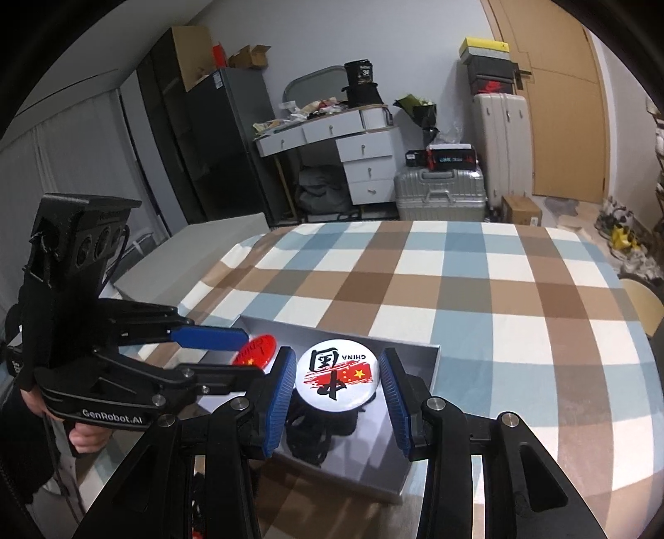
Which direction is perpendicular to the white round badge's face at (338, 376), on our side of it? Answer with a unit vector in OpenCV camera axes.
x=-0.05, y=-0.80, z=-0.60
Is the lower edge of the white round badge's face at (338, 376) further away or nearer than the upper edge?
Nearer
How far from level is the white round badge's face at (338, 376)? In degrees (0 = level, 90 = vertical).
13°
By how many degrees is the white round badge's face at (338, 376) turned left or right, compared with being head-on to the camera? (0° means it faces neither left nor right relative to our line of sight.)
2° left
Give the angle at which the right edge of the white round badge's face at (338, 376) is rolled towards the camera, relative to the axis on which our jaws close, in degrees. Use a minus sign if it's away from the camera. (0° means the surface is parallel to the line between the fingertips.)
2
